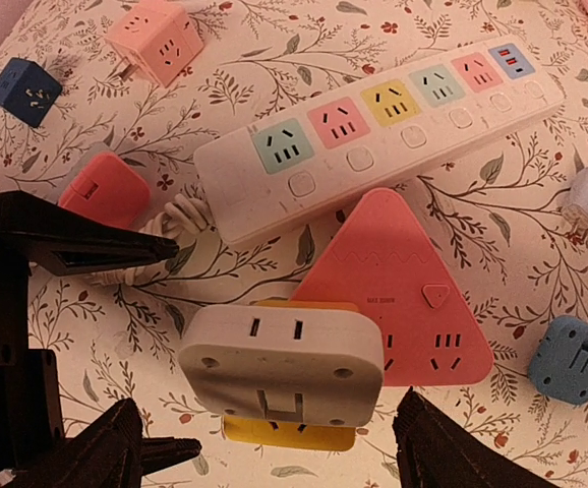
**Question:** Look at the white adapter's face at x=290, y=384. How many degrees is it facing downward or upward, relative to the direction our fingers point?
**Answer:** down by 12 degrees

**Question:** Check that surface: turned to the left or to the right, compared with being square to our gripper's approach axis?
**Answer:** left

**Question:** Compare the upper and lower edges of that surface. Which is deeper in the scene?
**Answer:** lower

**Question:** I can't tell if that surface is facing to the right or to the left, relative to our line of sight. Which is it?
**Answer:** left

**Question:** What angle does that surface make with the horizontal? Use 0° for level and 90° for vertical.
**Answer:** 49 degrees

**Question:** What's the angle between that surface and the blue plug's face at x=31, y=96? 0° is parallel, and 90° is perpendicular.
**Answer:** 70 degrees

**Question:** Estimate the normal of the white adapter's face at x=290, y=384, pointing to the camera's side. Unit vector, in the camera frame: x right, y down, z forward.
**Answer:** [-0.11, 0.61, -0.79]

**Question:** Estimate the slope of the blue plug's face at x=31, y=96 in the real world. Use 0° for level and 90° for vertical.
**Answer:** 90 degrees

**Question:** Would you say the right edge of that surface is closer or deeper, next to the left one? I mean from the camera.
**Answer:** deeper

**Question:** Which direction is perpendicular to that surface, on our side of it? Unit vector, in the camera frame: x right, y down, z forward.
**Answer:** [0.87, 0.45, -0.20]

